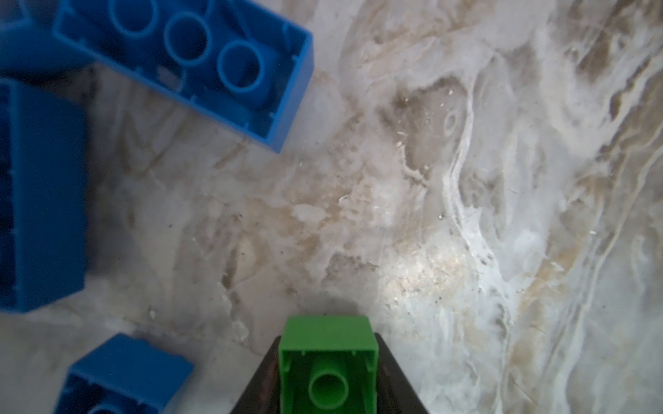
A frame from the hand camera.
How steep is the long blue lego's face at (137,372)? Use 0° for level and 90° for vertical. 88°
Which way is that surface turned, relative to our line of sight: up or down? Up
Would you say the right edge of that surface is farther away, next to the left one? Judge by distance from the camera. Yes
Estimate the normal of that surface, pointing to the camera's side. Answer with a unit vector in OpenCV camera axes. (0.43, -0.90, -0.07)
